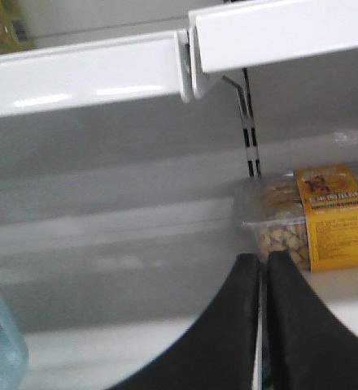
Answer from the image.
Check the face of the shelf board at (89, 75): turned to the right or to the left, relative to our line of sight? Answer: To the left
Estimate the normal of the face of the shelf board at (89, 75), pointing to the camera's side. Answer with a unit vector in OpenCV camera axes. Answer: (-0.25, 0.04, -0.97)
